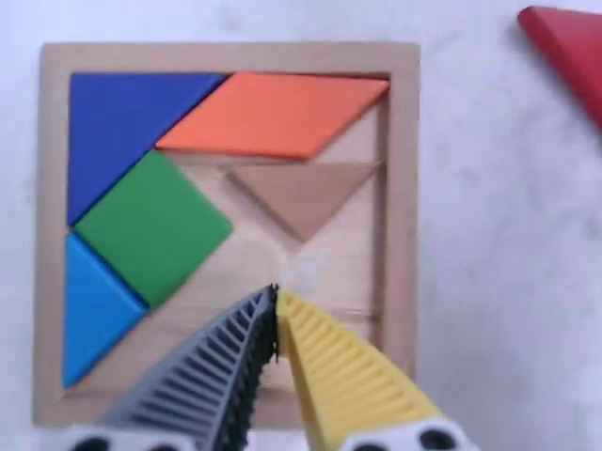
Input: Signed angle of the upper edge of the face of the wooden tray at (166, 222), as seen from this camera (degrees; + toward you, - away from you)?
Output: 3
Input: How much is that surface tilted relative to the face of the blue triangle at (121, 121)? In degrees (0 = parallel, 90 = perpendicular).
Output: 7°.
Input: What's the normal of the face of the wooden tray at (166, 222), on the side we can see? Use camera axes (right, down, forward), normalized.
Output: x=0.05, y=0.06, z=-1.00
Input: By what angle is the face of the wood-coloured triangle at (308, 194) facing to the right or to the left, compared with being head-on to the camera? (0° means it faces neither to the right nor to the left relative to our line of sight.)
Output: 7° right.
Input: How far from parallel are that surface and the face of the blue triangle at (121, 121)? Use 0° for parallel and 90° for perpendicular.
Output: 11°.
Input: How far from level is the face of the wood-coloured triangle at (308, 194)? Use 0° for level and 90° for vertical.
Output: 10°.
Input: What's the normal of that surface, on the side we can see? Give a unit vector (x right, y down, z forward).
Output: x=0.11, y=0.09, z=-0.99
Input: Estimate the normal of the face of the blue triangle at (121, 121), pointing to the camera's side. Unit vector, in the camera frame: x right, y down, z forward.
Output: x=-0.03, y=-0.04, z=-1.00
